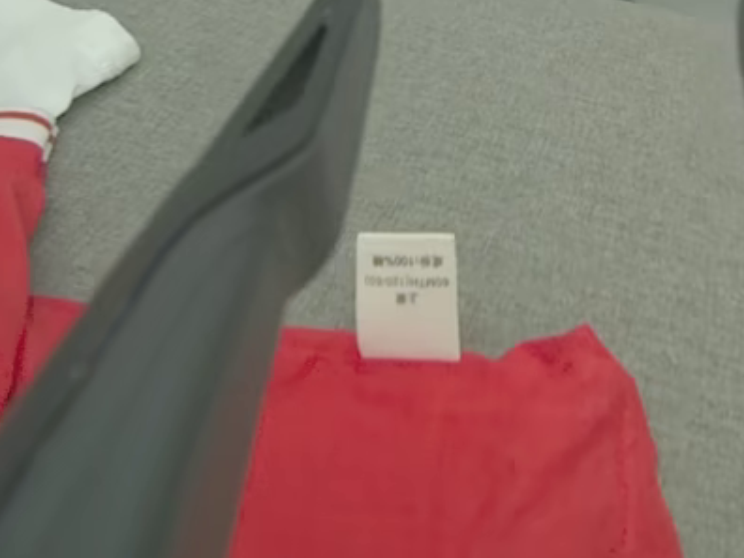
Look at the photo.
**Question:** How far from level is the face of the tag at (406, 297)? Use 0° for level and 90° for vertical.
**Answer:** 54 degrees

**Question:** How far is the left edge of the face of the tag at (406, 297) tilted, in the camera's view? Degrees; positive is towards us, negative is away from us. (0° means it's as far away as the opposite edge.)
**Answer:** -3

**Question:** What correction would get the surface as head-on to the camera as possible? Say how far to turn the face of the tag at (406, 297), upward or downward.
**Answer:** turn it 17 degrees up

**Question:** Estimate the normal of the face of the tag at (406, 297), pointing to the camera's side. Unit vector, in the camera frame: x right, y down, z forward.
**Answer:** [-0.08, 0.27, -0.96]

